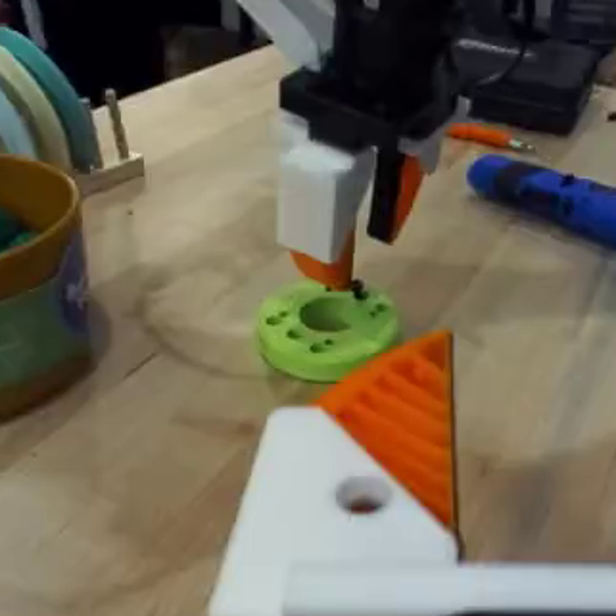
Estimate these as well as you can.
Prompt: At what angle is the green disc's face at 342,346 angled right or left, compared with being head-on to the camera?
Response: Left by 1 degree.

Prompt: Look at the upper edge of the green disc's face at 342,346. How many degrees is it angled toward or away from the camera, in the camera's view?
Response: Away from the camera by 50 degrees.

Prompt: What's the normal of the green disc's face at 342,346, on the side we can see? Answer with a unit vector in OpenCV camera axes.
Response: x=-0.04, y=-0.80, z=-0.59

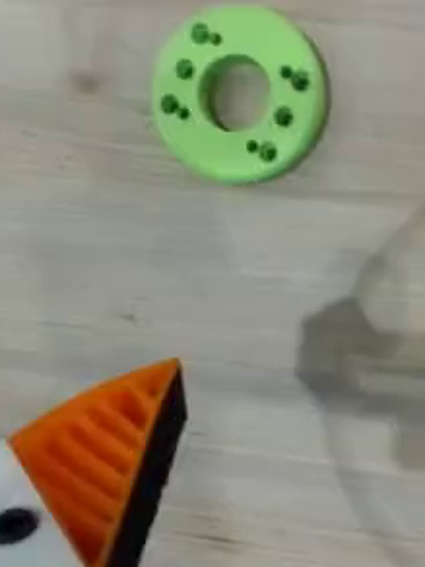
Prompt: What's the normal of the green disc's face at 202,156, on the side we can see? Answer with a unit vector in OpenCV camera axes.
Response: x=-0.30, y=0.05, z=-0.95

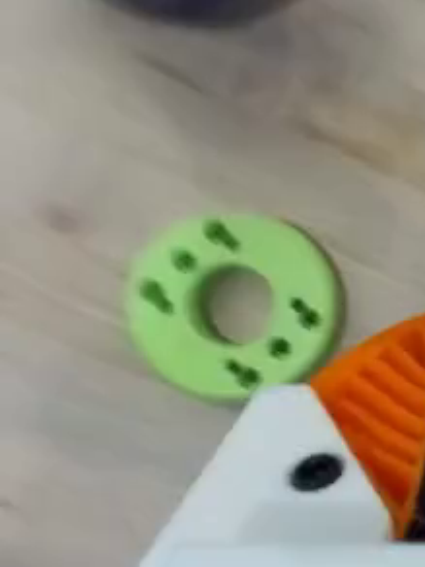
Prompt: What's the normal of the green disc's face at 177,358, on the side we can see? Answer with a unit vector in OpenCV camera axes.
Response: x=-0.32, y=-0.03, z=-0.95

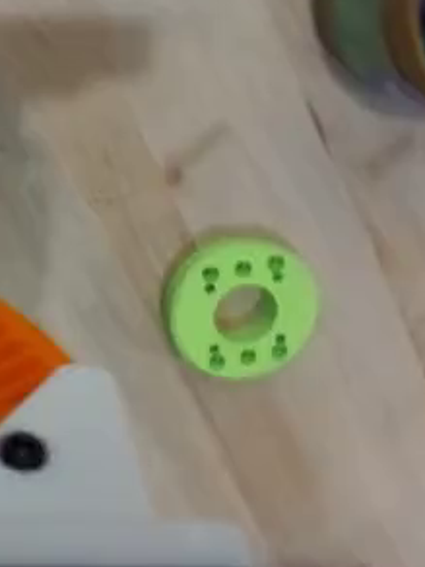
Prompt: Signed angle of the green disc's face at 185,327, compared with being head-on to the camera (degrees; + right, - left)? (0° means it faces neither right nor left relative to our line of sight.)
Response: 20

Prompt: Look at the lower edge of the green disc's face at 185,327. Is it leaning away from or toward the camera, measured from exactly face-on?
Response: Away from the camera.

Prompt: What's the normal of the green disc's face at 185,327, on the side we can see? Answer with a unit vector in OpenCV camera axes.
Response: x=0.36, y=0.31, z=-0.88

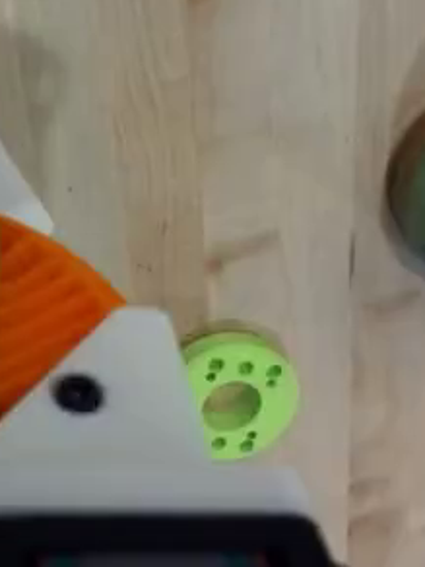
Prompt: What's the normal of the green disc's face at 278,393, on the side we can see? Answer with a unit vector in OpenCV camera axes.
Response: x=0.37, y=0.44, z=-0.81

